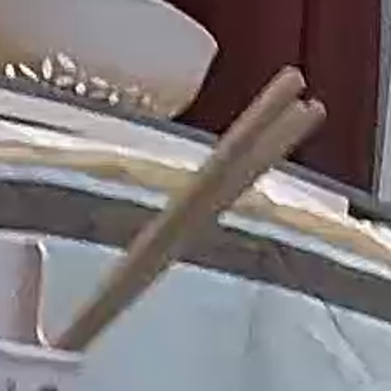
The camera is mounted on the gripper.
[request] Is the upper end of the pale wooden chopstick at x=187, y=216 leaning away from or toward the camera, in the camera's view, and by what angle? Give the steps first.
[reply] Ends: upper x=312, y=84; lower x=62, y=353
Axis, lower to upper (right, down, forward): x=0.66, y=-0.74, z=0.13
Result: 6 degrees away
